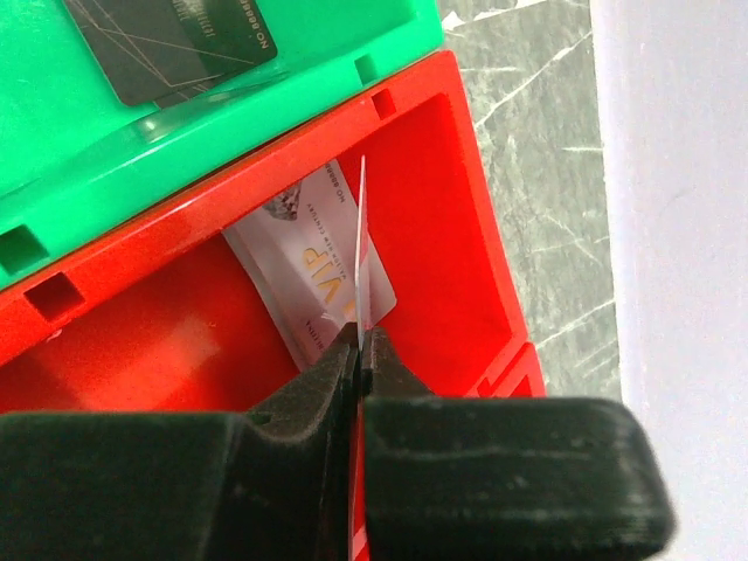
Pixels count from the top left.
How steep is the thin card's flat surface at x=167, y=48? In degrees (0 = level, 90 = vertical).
2°
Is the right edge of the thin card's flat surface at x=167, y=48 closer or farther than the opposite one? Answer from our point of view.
farther
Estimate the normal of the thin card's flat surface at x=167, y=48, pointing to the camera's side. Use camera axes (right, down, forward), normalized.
[0.63, 0.14, -0.76]
